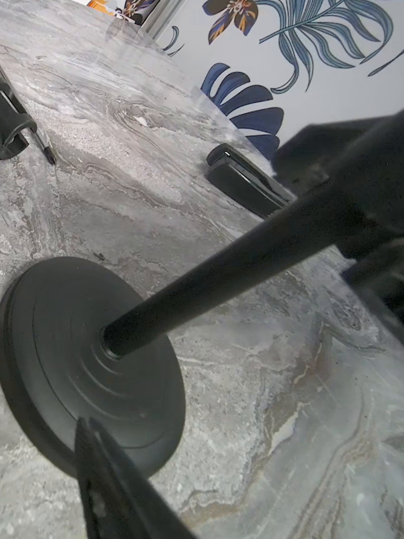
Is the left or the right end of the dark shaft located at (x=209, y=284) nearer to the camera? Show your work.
Ends: right (x=348, y=200); left (x=105, y=347)
Axis, left to right (right, down, forward): x=0.71, y=-0.51, z=-0.49
Result: the right end
